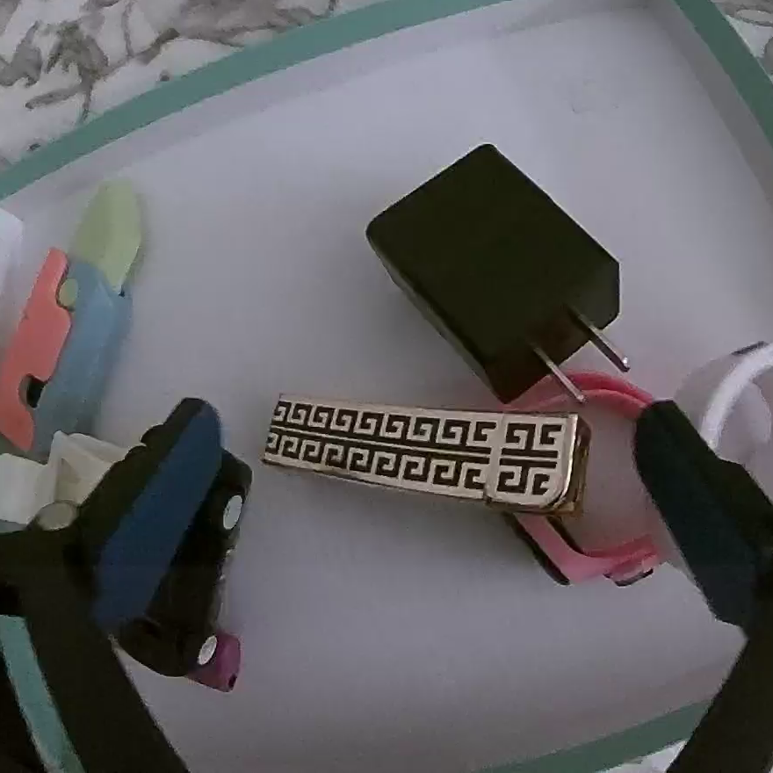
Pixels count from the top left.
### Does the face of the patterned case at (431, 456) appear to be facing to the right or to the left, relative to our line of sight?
left

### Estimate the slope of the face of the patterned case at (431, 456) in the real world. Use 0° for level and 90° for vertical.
26 degrees

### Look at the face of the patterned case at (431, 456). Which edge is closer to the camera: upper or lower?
lower

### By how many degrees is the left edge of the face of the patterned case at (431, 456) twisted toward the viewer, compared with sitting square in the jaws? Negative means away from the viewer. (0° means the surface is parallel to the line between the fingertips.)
-31

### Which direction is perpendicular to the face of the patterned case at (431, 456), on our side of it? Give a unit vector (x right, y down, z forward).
x=-0.56, y=-0.27, z=-0.79

